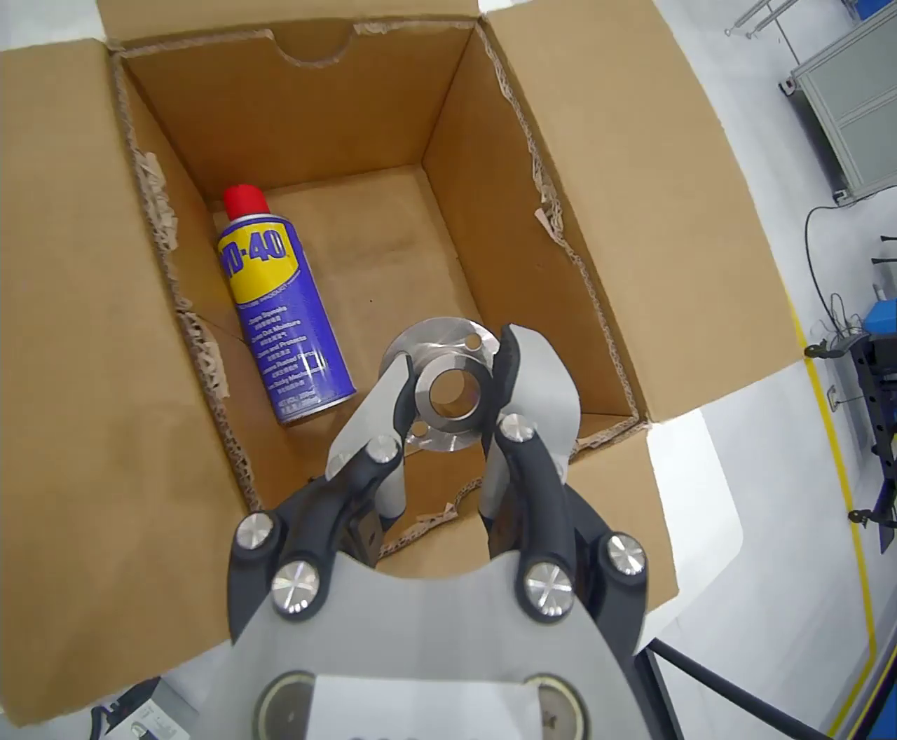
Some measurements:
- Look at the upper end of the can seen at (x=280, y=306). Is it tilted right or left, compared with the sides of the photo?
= left
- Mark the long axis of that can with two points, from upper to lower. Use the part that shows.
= (x=240, y=184) and (x=316, y=412)
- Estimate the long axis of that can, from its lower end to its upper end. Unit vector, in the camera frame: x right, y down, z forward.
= [-0.34, -0.94, -0.02]
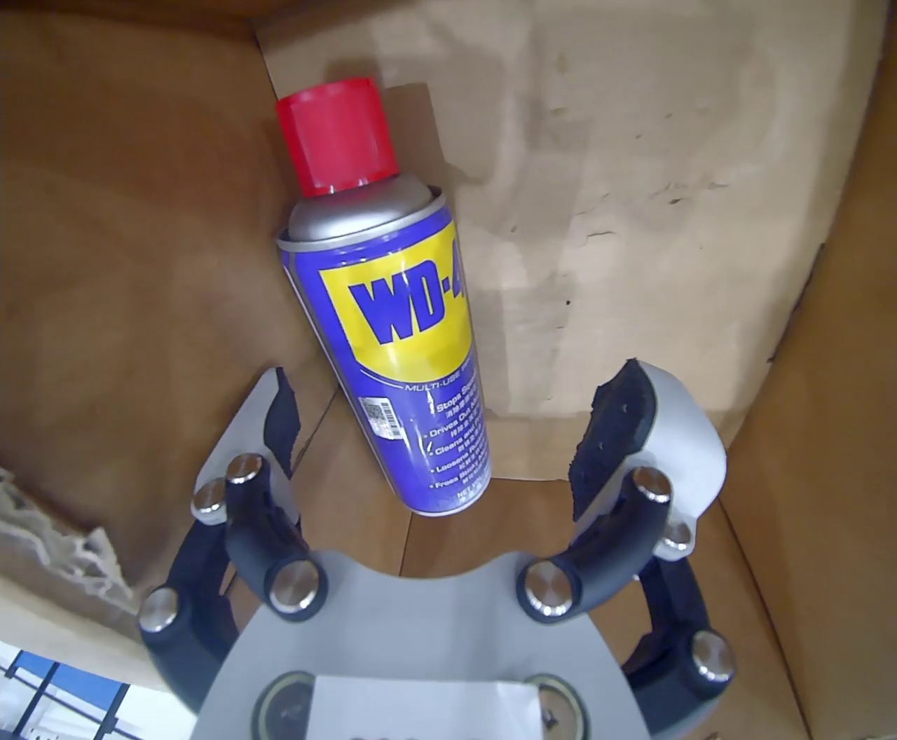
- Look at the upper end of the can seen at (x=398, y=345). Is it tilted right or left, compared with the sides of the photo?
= left
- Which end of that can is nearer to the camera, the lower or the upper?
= the upper end
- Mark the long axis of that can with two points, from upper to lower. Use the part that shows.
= (x=342, y=165) and (x=451, y=513)
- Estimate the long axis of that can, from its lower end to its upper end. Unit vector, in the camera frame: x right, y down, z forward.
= [-0.18, -0.79, -0.59]
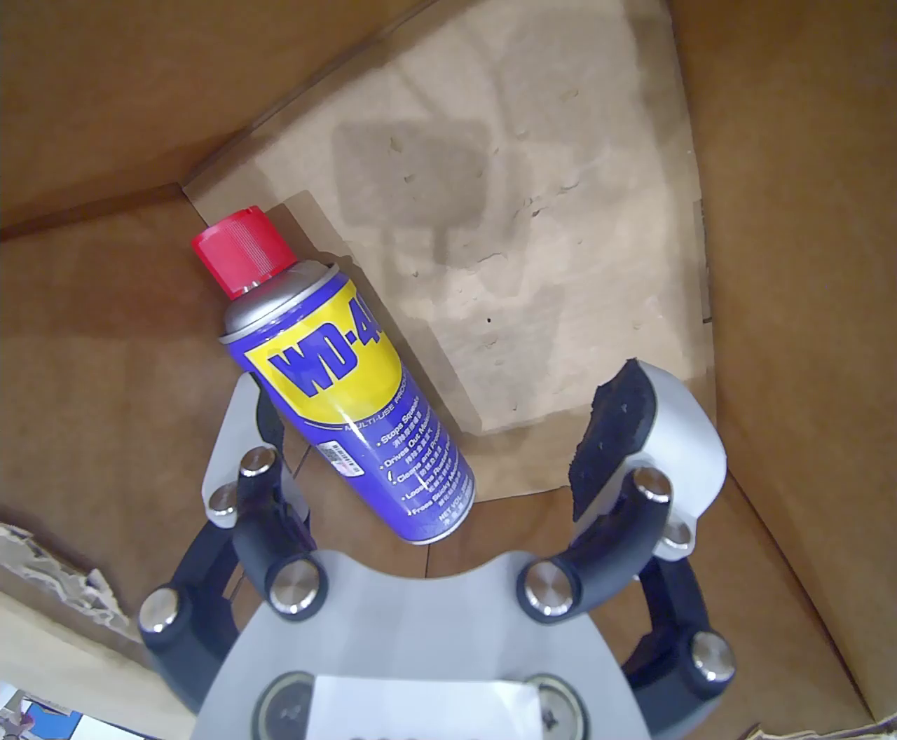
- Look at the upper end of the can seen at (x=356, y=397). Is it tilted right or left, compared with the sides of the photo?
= left
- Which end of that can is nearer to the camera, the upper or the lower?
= the upper end
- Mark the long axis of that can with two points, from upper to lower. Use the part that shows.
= (x=253, y=259) and (x=456, y=528)
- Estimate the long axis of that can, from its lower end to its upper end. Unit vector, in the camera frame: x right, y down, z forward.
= [-0.43, -0.77, -0.47]
